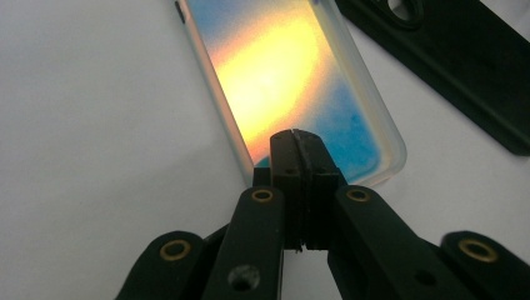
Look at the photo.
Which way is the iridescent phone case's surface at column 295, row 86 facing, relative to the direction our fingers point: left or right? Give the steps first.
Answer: Normal (right, down, forward): x=0.26, y=-0.25, z=-0.93
Fingers: x=0.00, y=-0.32, z=0.95
Result: Right
